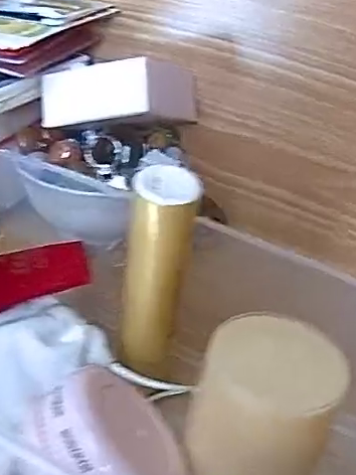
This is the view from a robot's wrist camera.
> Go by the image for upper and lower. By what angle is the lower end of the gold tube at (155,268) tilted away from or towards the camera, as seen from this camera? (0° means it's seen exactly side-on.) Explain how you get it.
Ends: lower (141,373); upper (169,163)
Axis, upper to lower (right, down, forward): (-0.14, 0.91, 0.40)
Result: 28° away
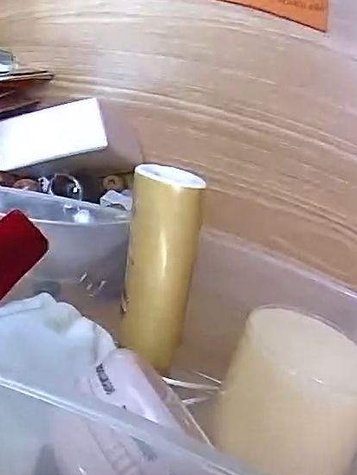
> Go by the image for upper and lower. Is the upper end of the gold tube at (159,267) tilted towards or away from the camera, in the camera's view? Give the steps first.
Ends: upper (169,166); lower (143,369)
Axis, lower to upper (right, down, forward): (0.16, -0.96, -0.23)
Result: Towards
